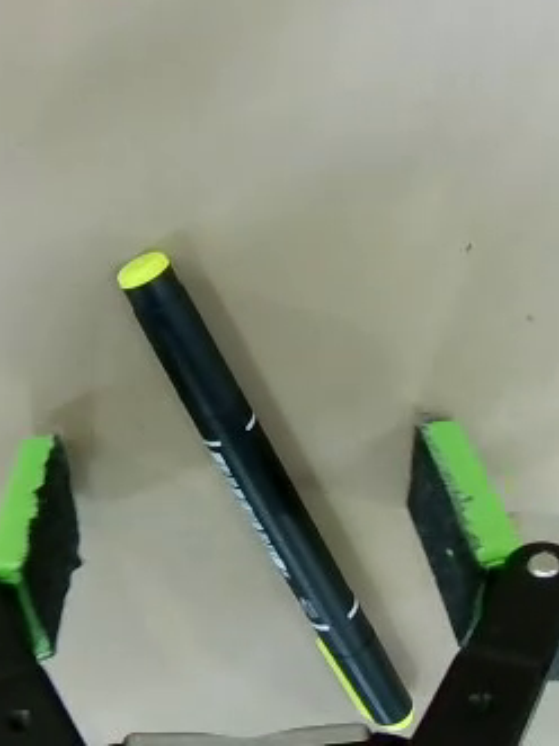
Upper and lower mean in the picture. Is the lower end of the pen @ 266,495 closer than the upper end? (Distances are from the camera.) no
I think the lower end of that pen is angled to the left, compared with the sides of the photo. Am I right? no
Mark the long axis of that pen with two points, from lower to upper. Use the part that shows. 403,729 and 136,258
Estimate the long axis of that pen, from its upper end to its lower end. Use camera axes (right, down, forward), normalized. x=0.41, y=0.81, z=0.43
